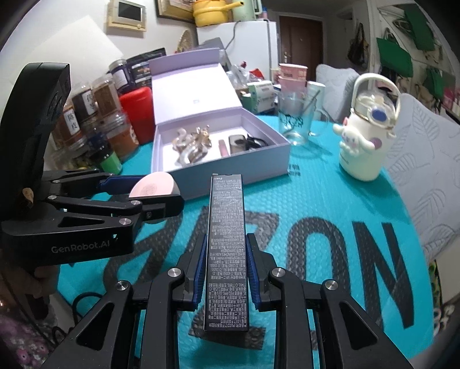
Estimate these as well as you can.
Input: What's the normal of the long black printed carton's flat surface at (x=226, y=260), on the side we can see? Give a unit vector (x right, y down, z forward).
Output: (-0.03, -0.66, -0.75)
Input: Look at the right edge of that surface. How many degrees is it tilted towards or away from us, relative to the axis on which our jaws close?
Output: 3° towards.
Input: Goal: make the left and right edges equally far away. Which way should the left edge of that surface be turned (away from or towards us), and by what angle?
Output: Turn it 3° towards us.
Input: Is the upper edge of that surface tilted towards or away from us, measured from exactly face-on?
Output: Away.
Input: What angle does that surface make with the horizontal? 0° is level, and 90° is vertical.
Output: 8°.
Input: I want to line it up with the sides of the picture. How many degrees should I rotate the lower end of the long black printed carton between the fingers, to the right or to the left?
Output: 0°.
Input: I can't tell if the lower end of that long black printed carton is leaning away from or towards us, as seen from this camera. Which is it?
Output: Towards.
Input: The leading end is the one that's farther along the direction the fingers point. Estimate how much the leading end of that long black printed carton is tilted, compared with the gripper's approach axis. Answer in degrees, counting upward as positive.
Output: 36
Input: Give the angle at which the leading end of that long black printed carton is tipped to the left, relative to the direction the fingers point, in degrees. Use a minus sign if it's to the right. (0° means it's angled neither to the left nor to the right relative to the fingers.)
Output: 0
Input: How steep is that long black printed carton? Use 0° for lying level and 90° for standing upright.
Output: 8°.
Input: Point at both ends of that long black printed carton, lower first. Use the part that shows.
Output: (x=226, y=331) and (x=225, y=175)
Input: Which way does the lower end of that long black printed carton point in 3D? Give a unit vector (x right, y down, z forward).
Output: (0.02, 0.75, -0.66)
